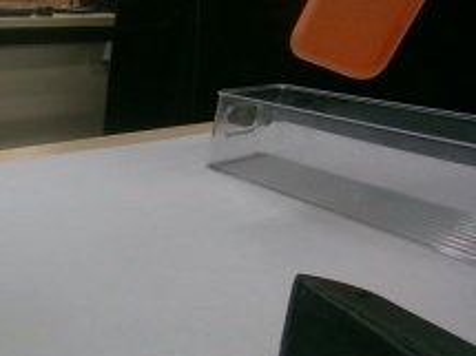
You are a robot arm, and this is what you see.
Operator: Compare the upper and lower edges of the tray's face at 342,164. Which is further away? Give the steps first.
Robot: Normal (right, down, forward): [-0.61, 0.18, -0.78]
Result: Lower
